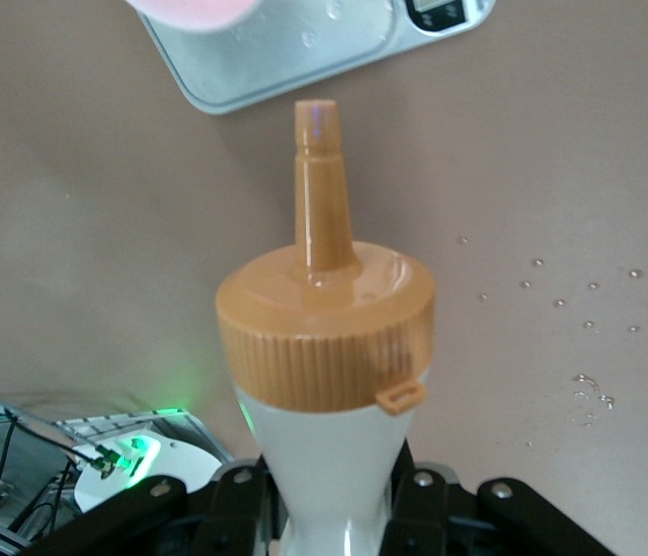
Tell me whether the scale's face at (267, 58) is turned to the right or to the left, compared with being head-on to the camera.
To the left.
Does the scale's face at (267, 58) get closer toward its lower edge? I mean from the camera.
Nope.
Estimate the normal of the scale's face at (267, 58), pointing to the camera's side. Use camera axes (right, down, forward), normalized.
(-0.17, 0.64, -0.75)
